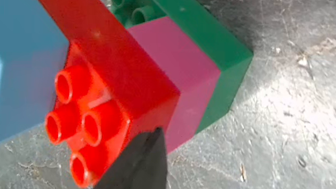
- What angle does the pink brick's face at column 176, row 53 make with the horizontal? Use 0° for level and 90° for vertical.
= 90 degrees.
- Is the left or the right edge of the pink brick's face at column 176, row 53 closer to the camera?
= Left.
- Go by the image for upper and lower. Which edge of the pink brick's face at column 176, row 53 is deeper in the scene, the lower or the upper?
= Upper.
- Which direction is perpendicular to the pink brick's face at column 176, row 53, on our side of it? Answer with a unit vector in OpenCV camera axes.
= (0.27, -0.66, -0.70)
